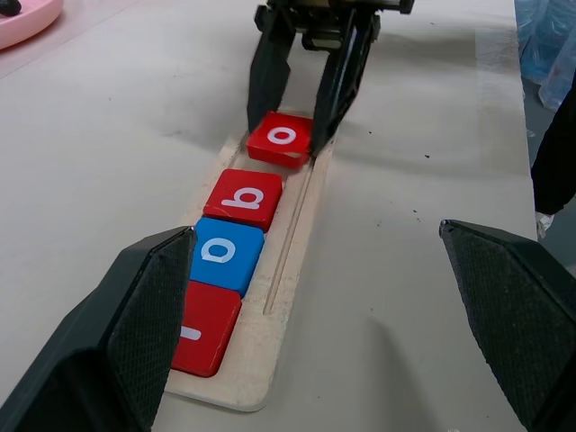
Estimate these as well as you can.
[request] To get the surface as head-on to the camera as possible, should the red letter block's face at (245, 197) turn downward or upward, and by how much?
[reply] turn it down by 44 deg
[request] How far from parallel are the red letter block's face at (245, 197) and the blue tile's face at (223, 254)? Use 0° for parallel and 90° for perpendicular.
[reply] 0 deg
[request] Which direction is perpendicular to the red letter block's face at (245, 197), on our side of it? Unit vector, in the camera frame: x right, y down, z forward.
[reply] x=-0.02, y=-0.65, z=-0.76
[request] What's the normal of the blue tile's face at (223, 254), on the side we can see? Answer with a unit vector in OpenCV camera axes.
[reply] x=-0.02, y=-0.65, z=-0.76
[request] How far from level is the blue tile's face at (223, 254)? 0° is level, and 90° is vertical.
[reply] 1 deg
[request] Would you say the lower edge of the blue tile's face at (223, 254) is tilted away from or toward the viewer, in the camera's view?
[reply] toward
